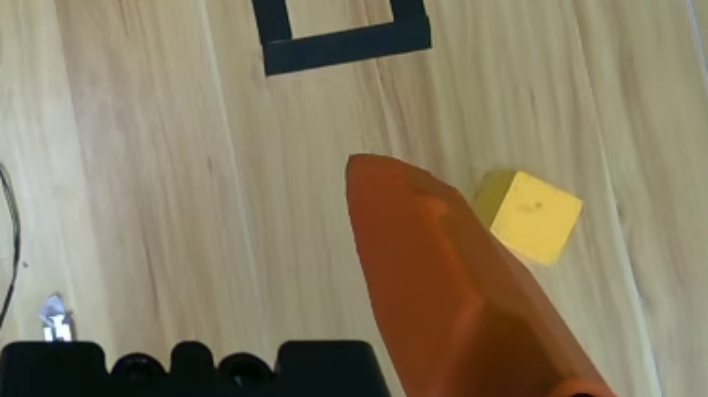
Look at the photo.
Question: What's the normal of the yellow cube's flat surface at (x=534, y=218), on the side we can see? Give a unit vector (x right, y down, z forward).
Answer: x=0.24, y=0.04, z=-0.97

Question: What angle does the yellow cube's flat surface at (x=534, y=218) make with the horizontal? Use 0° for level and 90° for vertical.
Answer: 2°

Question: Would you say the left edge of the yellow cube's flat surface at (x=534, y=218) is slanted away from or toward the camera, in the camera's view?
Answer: toward the camera

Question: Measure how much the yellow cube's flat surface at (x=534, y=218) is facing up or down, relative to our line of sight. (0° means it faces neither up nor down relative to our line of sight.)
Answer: 3° down

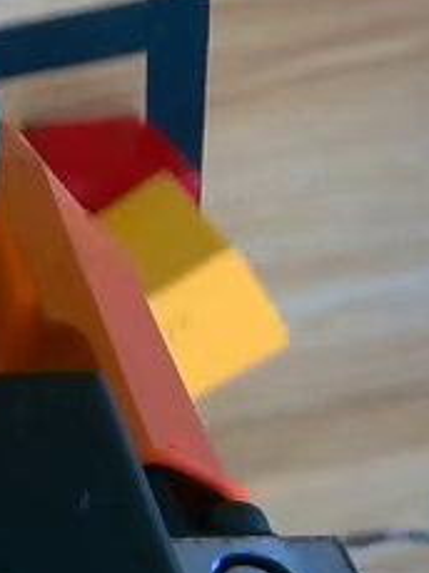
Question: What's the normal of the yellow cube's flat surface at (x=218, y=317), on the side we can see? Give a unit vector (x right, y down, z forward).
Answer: x=0.46, y=0.55, z=-0.70

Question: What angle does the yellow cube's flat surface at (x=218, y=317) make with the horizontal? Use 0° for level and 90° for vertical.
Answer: 1°

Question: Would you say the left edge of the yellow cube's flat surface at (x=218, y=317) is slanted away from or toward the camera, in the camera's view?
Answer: toward the camera

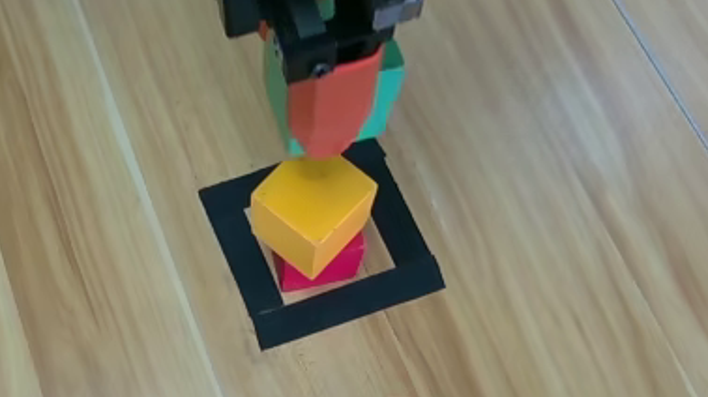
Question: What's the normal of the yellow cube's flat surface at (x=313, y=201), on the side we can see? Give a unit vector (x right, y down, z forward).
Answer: x=0.12, y=-0.46, z=-0.88

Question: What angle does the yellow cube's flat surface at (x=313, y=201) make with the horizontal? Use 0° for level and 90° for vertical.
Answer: 1°

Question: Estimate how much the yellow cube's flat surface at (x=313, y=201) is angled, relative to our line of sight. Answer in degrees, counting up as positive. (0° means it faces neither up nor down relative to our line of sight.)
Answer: 27

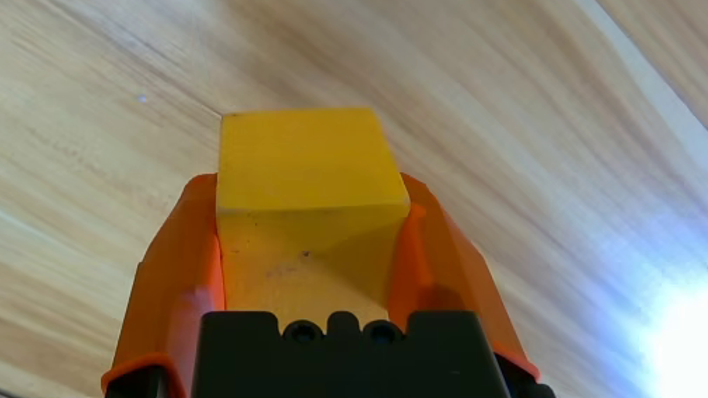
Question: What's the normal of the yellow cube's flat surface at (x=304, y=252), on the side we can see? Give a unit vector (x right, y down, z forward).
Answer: x=0.14, y=0.62, z=-0.77

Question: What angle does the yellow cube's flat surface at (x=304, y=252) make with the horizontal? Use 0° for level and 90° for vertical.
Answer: 2°

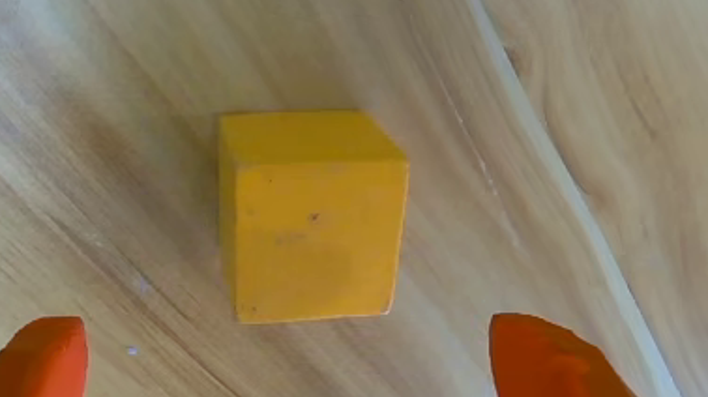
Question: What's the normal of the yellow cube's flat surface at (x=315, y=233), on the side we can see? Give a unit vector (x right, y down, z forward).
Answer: x=0.28, y=0.38, z=-0.88

